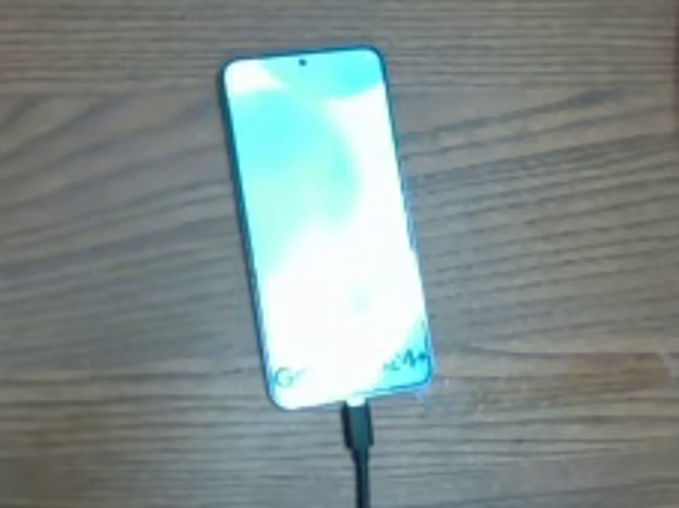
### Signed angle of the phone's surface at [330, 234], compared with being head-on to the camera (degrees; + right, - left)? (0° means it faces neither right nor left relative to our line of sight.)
8

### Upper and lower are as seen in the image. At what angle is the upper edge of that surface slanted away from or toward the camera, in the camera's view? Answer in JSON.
{"direction": "away", "degrees": 11}

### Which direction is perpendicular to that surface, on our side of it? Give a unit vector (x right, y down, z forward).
(0.14, -0.18, -0.97)

